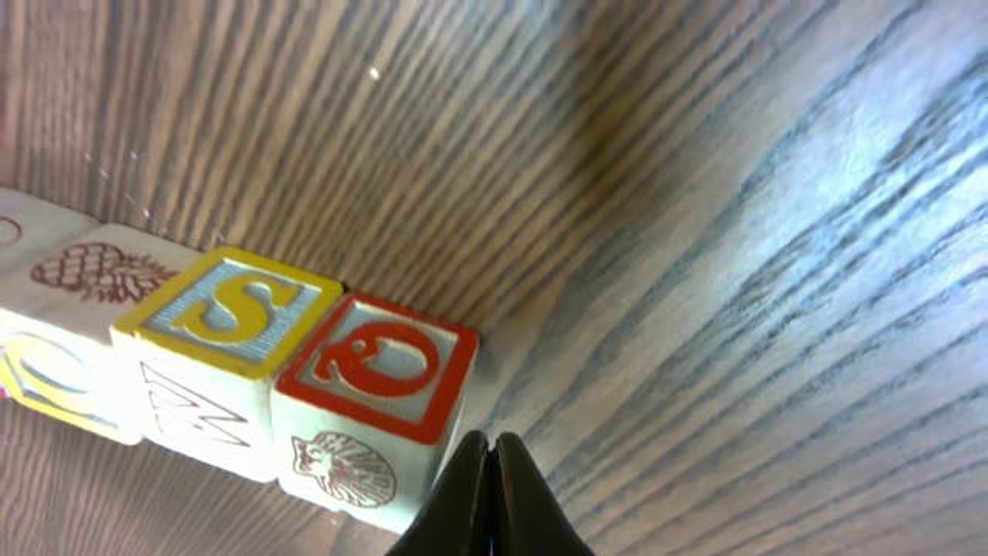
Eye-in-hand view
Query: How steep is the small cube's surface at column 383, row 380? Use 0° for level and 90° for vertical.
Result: 85°.
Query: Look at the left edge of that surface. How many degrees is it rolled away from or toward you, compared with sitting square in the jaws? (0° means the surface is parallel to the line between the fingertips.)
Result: 11° toward me.
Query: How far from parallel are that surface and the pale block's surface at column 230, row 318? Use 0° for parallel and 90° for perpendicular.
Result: 1°.
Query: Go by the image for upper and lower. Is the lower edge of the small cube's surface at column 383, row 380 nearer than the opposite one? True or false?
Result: True.
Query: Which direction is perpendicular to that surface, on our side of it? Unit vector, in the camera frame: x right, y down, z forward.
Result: (0.20, -0.74, -0.64)
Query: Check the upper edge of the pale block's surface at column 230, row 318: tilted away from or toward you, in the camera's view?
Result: Away from me.
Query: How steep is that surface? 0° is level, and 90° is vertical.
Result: 84°.
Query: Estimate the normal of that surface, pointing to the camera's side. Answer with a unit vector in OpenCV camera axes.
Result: (0.19, -0.74, -0.65)
